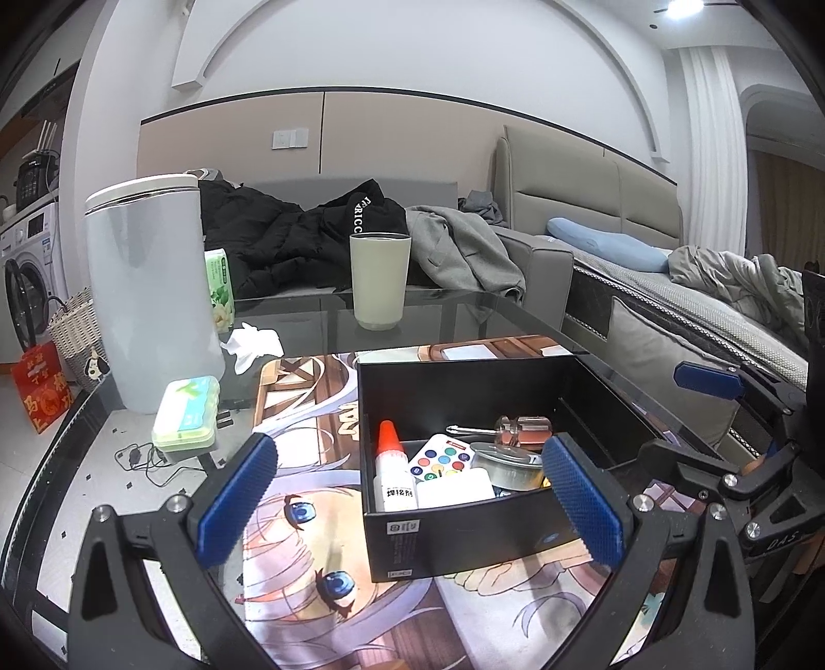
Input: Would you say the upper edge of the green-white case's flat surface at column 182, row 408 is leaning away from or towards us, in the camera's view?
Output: away
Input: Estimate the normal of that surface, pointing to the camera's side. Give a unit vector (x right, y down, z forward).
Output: (0.08, -0.90, -0.42)
